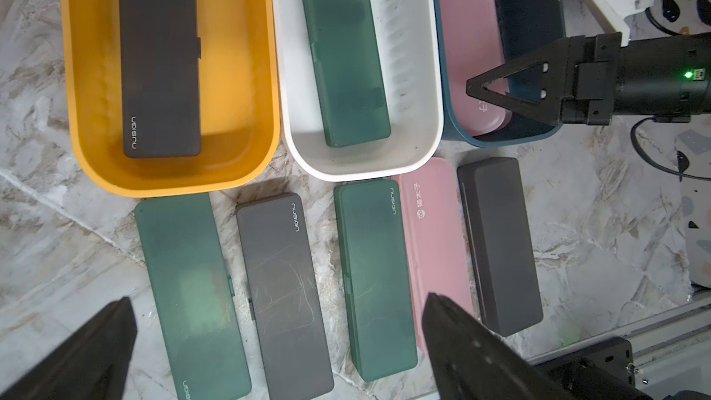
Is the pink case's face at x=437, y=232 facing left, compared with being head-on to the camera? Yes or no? No.
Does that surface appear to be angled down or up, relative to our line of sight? Down.
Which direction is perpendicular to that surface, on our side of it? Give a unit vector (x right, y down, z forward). x=0.48, y=0.13, z=-0.87
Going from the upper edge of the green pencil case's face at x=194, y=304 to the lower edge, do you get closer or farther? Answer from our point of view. Farther.
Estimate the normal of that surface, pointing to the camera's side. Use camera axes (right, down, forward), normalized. x=0.45, y=0.13, z=-0.88
